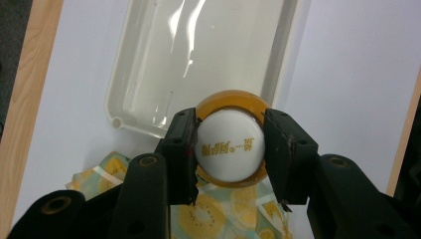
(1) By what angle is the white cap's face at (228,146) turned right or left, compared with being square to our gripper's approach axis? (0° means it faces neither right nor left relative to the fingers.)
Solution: 4° left.
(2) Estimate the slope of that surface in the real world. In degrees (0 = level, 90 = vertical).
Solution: 4°.
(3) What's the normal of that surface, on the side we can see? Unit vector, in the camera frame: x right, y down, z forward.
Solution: (-0.08, 0.04, -1.00)
